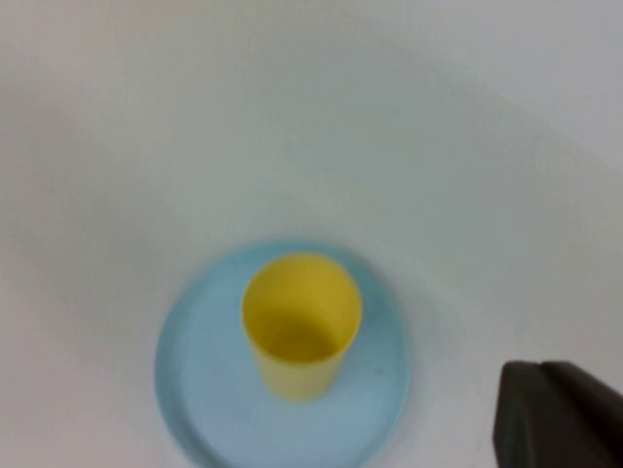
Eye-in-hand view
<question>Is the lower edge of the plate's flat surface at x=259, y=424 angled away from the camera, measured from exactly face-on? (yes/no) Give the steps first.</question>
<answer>Normal (right, down, forward): (0.04, -0.46, -0.89)
Result: no</answer>
